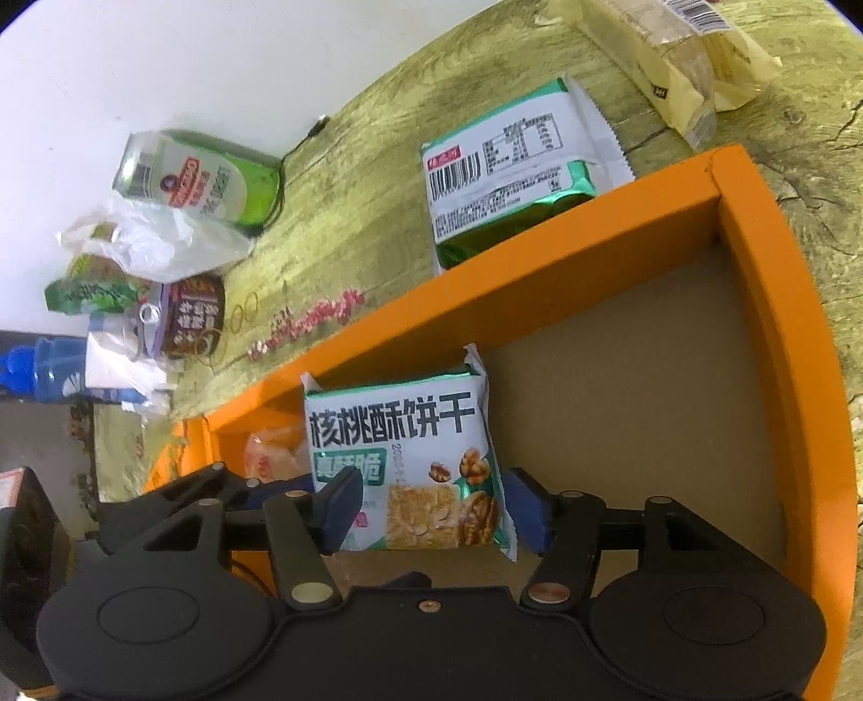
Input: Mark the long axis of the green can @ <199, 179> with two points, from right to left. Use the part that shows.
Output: <278, 204> and <120, 160>
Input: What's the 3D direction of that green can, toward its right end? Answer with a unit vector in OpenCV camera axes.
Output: (0.64, 0.11, 0.76)
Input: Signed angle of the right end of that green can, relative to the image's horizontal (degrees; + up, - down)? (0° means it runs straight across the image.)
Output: -16
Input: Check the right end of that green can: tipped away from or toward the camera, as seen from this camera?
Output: Away from the camera.
